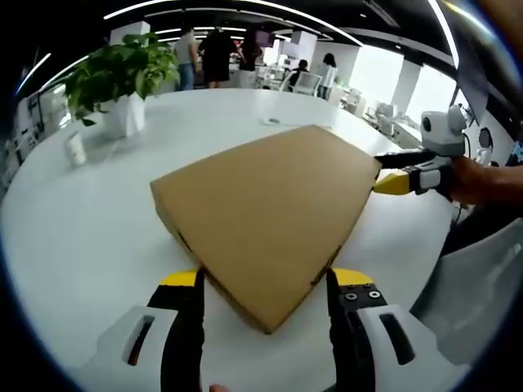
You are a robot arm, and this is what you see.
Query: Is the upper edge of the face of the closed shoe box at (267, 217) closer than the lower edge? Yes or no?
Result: No
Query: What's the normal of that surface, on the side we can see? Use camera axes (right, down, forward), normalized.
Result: (0.14, -0.69, -0.71)
